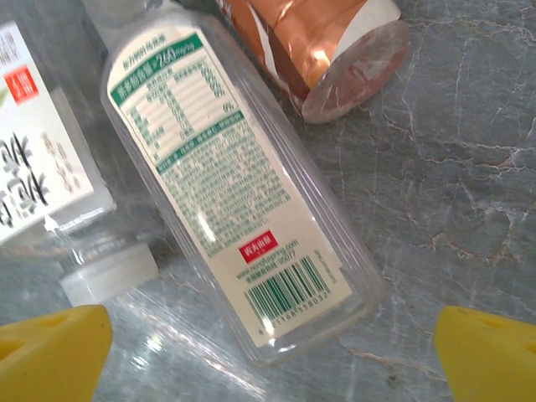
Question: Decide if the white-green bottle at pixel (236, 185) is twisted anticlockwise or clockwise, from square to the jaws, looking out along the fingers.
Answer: anticlockwise

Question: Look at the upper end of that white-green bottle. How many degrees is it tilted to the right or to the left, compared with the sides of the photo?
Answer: 29 degrees to the left

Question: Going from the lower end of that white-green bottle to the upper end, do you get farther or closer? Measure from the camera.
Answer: farther

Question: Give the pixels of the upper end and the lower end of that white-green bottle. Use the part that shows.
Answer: (141, 15) and (324, 341)

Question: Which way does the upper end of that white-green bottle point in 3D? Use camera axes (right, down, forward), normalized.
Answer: x=-0.49, y=-0.86, z=0.12

